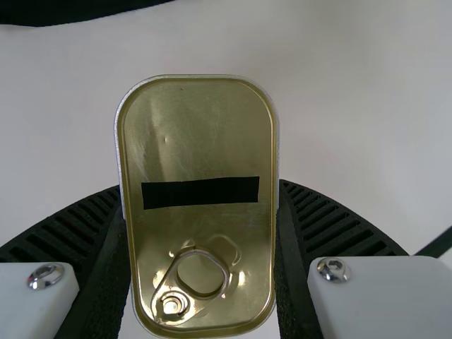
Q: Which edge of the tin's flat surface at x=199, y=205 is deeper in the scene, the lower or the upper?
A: Lower.
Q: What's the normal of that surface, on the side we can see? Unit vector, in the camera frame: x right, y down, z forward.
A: (0.12, 0.11, -0.99)
